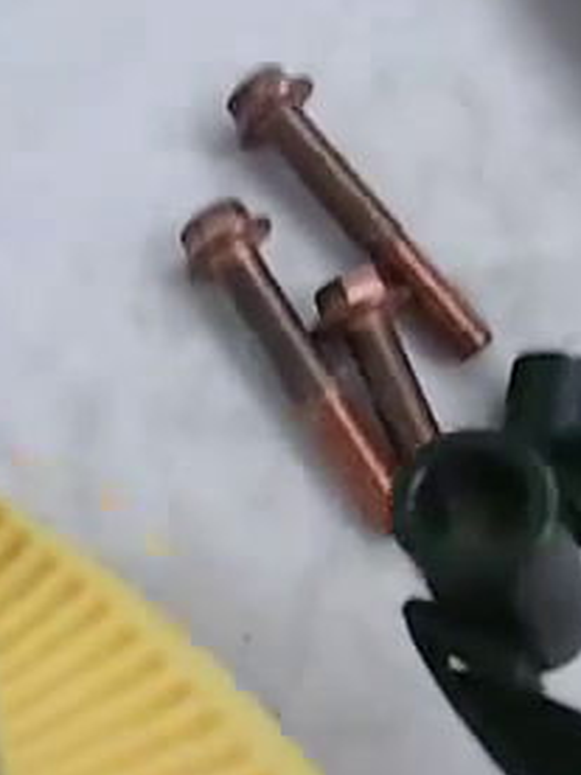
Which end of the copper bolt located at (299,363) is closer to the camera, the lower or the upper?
Lower
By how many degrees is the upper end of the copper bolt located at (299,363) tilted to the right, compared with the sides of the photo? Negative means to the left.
-31
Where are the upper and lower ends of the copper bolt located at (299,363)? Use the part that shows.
(205,209) and (398,526)
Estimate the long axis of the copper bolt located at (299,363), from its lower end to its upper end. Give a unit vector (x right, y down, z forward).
[-0.47, -0.82, 0.32]
